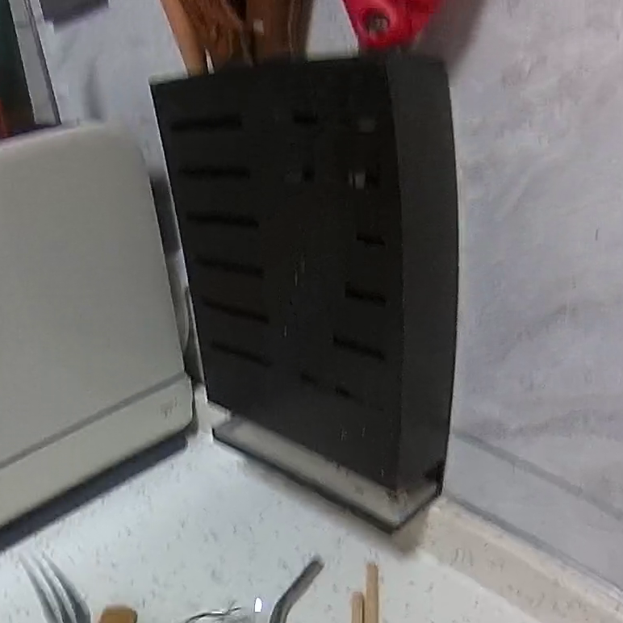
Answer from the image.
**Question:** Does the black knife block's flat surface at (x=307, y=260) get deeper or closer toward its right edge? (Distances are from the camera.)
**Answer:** Closer.

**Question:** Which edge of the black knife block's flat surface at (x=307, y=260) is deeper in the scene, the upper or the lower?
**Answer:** Lower.

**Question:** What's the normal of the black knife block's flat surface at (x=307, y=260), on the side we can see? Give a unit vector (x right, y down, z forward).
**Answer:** (-0.63, 0.27, -0.73)

